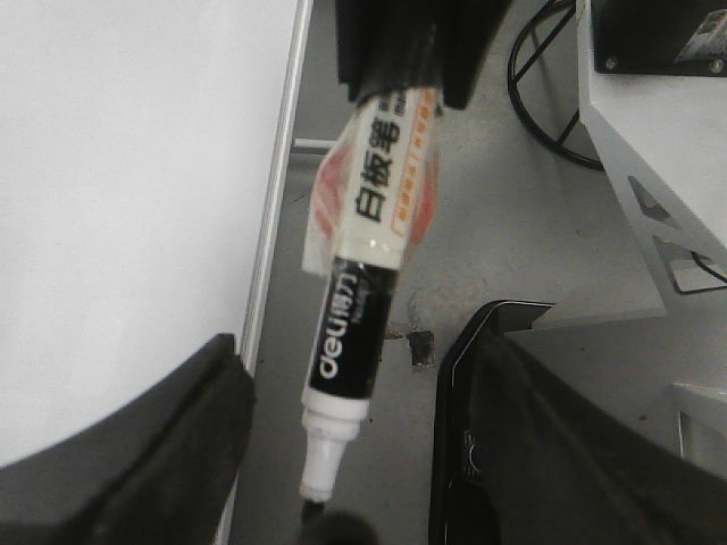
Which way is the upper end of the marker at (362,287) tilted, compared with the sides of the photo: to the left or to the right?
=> to the right
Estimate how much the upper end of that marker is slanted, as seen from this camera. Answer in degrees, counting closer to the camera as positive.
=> 2
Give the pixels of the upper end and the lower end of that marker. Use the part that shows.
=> (408,83) and (313,504)
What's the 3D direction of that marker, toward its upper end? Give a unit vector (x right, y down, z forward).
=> x=0.22, y=-0.98, z=-0.01
